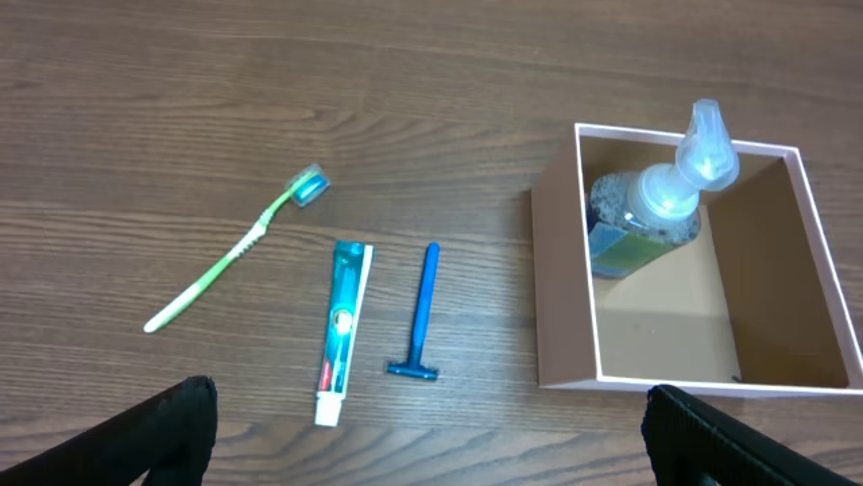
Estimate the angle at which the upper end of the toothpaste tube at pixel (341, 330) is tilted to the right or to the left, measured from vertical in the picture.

right by 9°

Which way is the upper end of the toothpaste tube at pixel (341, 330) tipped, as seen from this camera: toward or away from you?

away

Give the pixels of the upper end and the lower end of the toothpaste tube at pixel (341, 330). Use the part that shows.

(355, 242) and (327, 425)

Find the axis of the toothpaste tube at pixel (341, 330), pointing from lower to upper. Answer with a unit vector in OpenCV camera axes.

[0.08, -0.93, 0.36]

